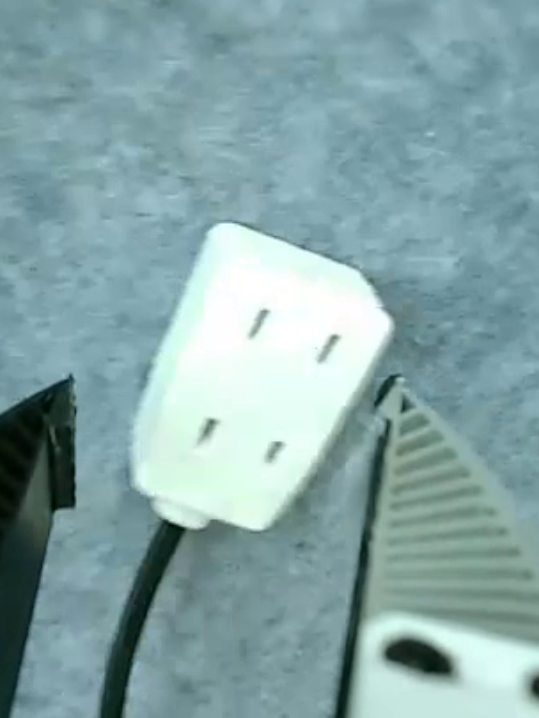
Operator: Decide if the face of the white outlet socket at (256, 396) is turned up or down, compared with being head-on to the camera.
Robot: Down
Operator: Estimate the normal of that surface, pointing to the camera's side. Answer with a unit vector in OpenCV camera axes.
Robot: [0.06, 0.48, -0.88]
